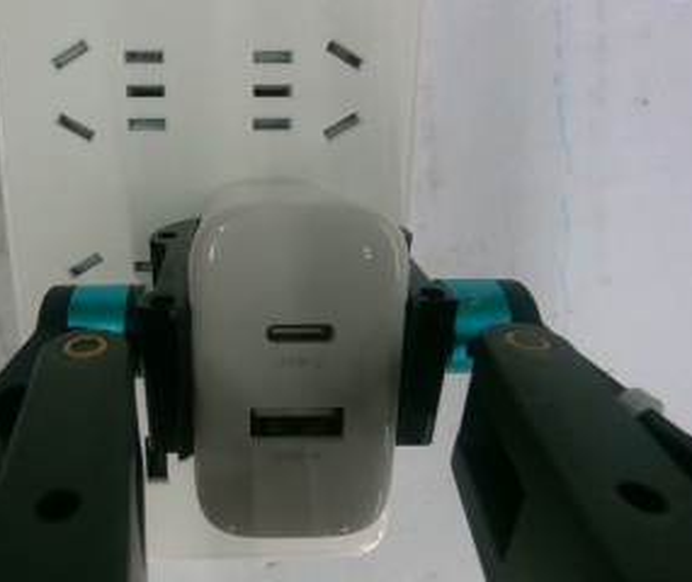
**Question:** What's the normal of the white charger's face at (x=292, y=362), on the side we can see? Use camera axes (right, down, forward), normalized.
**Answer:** x=0.19, y=0.23, z=-0.95

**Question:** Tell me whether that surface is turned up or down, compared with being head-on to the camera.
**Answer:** Down

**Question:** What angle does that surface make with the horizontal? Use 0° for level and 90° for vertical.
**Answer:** 3 deg

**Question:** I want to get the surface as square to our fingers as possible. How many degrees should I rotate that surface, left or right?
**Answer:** Turn it right by 1 deg

